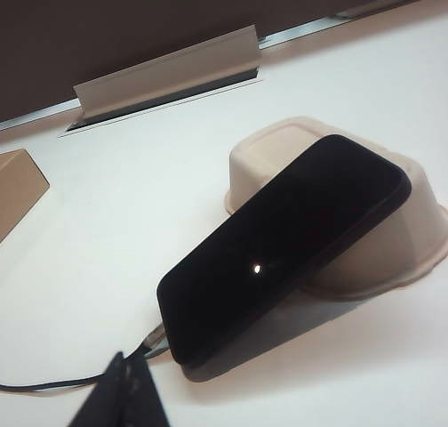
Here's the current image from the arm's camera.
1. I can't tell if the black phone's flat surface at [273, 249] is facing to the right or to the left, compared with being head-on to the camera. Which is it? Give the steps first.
Normal (right, down, forward): [-0.56, -0.56, -0.62]
Result: to the left
